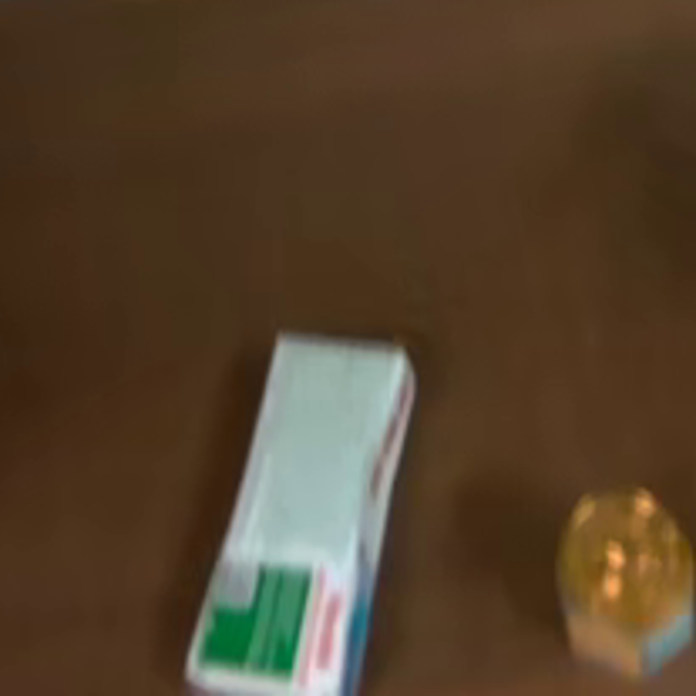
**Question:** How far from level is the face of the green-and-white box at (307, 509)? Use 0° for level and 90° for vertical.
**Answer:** 0°.

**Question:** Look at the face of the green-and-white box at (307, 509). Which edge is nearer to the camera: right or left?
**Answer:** Right.

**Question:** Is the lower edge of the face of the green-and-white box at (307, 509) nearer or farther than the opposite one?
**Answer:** Nearer.

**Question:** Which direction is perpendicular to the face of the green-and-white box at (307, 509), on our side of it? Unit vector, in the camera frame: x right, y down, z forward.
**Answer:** (-0.22, -0.49, -0.85)

